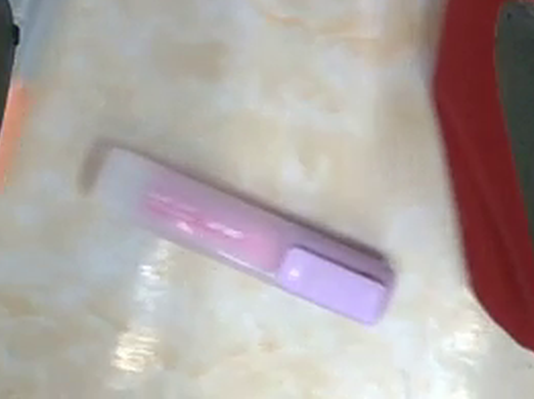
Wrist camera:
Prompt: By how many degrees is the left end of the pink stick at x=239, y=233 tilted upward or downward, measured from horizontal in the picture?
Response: Up by 25 degrees

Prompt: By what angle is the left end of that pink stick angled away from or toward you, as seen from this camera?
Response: Toward by 10 degrees

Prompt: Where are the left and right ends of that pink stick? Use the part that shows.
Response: x=96, y=167 and x=388, y=300

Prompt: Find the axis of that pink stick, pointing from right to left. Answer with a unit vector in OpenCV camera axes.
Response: x=-0.90, y=-0.39, z=-0.19

